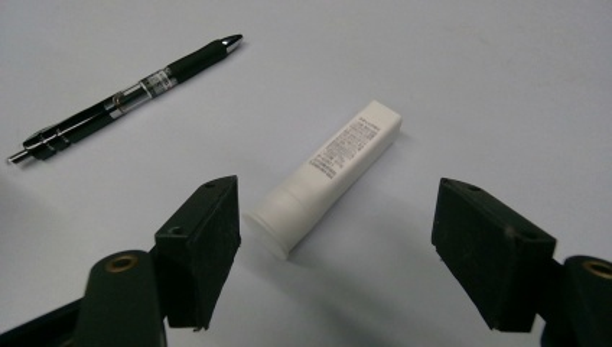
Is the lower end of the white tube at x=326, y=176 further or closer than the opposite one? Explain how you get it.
Ends: lower x=261, y=241; upper x=392, y=109
Axis, upper to lower (right, down, forward): [-0.66, 0.63, -0.41]
Result: Closer.
